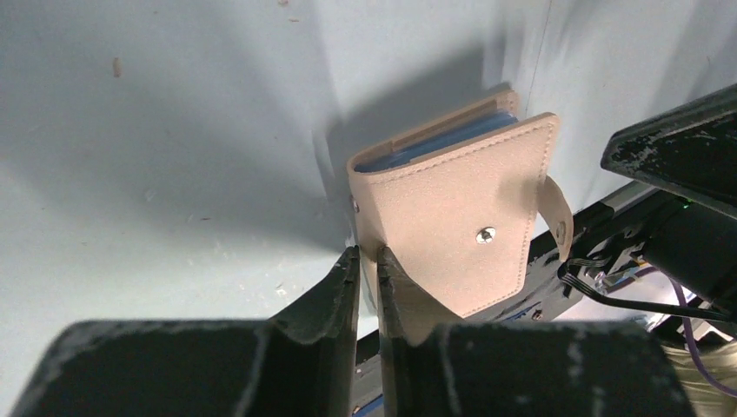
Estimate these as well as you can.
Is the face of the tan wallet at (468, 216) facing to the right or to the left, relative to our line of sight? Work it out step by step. Normal (right, down, forward): (0.33, 0.59, -0.73)
Result: to the right
